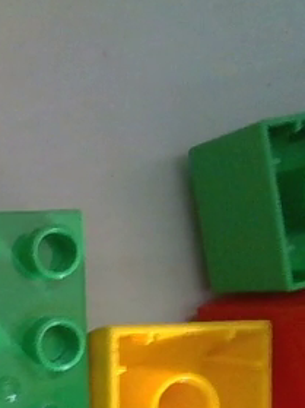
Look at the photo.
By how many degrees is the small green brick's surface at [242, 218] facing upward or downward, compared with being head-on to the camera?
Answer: Down by 5 deg
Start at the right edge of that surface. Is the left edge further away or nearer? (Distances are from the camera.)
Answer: Further away
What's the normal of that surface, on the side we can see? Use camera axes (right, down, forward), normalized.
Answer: x=-0.80, y=0.06, z=-0.60
